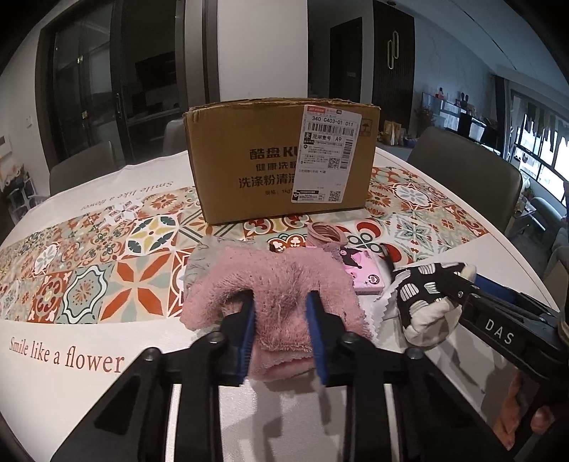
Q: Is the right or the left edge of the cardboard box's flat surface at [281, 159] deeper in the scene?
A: Right.
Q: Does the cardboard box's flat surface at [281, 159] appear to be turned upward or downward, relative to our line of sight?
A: Down.
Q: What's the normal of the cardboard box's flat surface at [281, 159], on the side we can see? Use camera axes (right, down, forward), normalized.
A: x=0.20, y=0.60, z=-0.77
